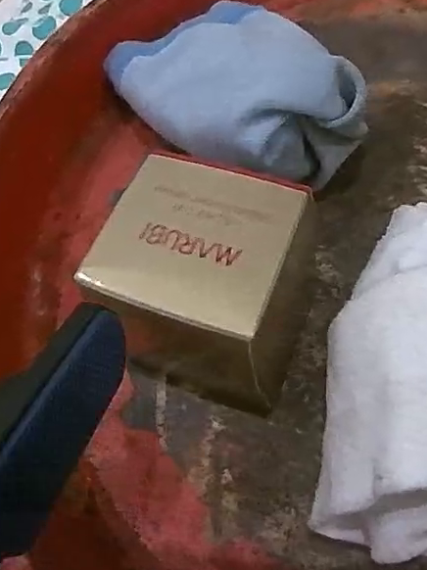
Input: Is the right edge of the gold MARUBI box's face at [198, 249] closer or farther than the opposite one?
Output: Closer.
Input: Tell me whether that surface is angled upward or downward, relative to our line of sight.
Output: Up.
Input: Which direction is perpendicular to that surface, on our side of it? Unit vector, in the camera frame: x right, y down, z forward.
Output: (-0.17, -0.49, -0.86)
